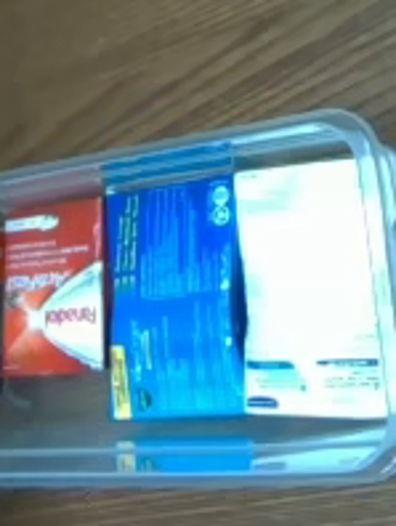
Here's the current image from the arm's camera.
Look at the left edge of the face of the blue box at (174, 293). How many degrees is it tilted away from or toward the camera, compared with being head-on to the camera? Away from the camera by 40 deg.
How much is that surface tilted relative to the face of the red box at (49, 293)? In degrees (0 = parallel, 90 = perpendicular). 3 deg.
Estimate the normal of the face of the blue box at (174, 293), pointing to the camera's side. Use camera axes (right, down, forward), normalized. x=-0.63, y=0.00, z=-0.78
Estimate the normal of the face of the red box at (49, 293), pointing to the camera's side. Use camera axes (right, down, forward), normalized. x=-0.58, y=0.01, z=-0.81
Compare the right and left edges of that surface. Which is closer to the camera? The right edge.
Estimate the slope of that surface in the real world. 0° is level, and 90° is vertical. 2 deg.
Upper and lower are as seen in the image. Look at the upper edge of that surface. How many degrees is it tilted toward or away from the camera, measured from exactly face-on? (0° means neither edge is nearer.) Toward the camera by 2 deg.
